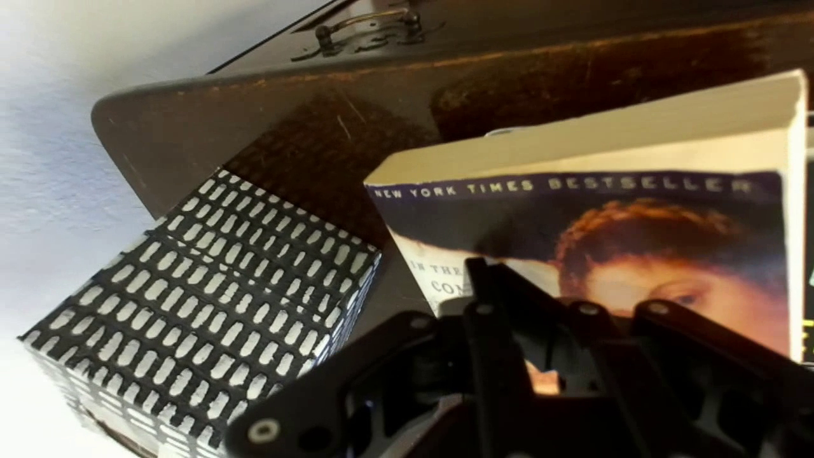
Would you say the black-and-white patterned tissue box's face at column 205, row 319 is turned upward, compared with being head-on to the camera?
yes
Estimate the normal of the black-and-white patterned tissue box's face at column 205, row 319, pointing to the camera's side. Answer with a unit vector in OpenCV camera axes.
(0.26, -0.58, -0.77)
